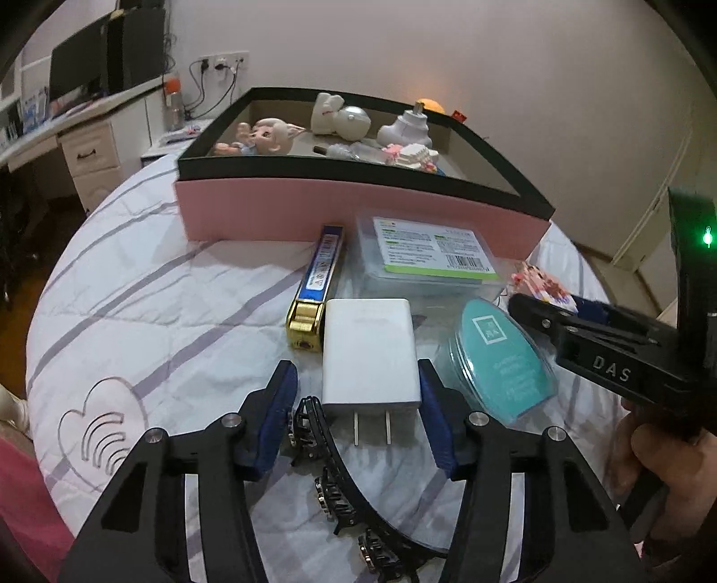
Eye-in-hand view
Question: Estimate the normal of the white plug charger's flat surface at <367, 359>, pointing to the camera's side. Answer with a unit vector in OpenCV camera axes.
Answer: [0.03, -0.62, -0.78]

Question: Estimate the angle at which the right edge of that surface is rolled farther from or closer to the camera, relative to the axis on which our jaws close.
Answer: 0 degrees.

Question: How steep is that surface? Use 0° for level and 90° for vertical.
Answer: 10 degrees.

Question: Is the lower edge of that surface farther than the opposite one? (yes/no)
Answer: No.

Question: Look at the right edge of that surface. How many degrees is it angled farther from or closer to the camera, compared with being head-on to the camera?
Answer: 4 degrees farther.

